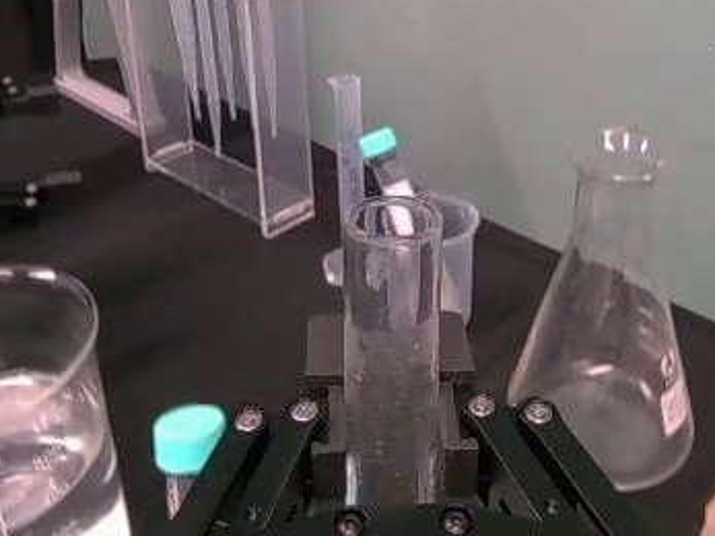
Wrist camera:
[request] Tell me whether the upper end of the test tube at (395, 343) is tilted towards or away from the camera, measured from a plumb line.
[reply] Away from the camera
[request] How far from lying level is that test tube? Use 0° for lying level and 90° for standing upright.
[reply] 74 degrees
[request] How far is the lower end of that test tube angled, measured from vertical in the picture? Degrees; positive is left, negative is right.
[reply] 1
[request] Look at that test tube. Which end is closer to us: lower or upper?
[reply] The upper end
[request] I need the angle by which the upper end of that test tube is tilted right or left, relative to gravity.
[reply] 3 degrees right
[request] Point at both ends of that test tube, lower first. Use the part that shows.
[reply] (392, 506) and (397, 197)
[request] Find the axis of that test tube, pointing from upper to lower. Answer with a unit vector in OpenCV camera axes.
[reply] x=-0.01, y=0.94, z=0.33
